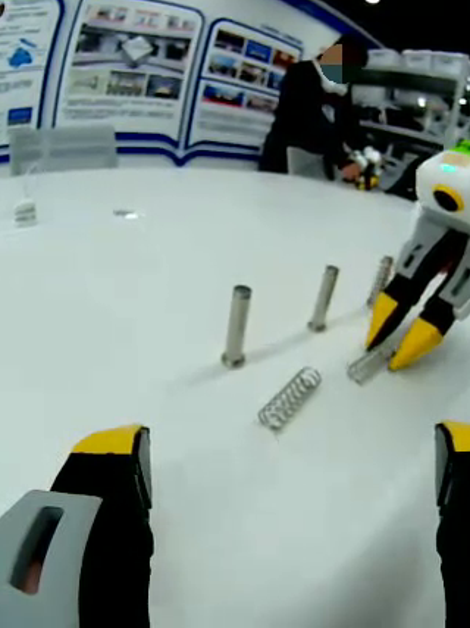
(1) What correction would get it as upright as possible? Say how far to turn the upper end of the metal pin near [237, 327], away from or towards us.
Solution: 0 degrees.
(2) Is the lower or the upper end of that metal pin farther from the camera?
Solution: The lower end.
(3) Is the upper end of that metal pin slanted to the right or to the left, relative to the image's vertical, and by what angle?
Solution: 8 degrees to the right.
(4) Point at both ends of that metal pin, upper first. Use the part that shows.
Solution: [243, 285] and [231, 368]
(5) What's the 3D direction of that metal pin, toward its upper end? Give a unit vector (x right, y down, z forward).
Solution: x=0.11, y=-0.83, z=-0.54
